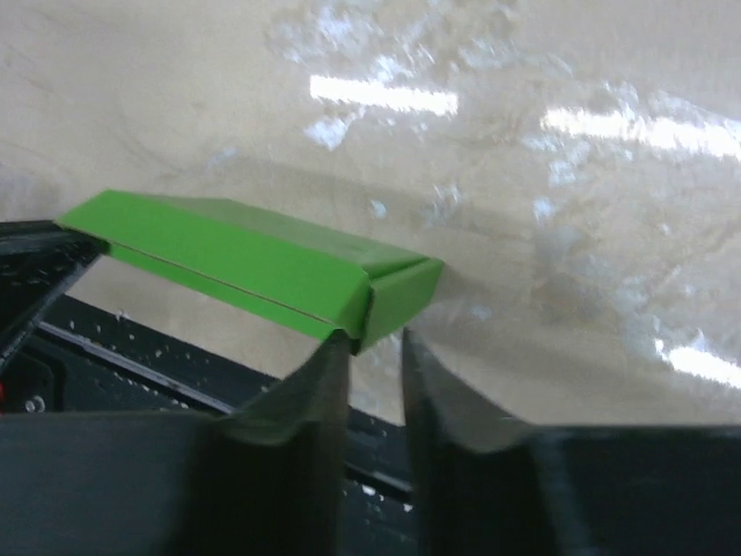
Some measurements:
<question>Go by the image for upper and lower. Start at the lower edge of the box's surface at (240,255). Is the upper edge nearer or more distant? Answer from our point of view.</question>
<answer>More distant.</answer>
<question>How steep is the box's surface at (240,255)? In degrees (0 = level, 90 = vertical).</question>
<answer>48 degrees.</answer>
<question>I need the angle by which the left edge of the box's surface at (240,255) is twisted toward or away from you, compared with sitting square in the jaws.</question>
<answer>Away from me by 7 degrees.</answer>
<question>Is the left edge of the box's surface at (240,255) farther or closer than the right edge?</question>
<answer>Farther.</answer>
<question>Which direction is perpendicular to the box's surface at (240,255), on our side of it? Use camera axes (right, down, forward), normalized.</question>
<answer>x=-0.13, y=-0.62, z=-0.78</answer>
